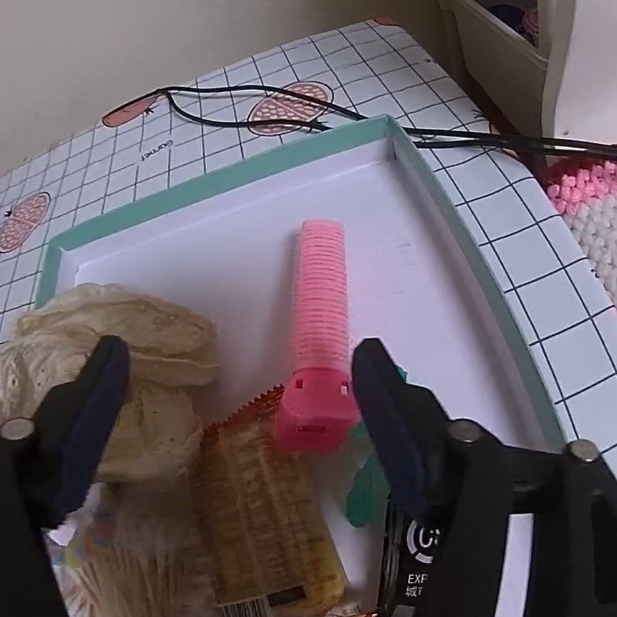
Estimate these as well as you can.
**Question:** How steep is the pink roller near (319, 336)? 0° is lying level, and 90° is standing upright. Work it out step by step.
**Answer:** Ends: upper (319, 220); lower (315, 452)
Axis, lower to upper (right, down, forward): x=0.02, y=-0.78, z=0.62
Up: x=-0.23, y=-0.48, z=-0.84
Result: 9 degrees

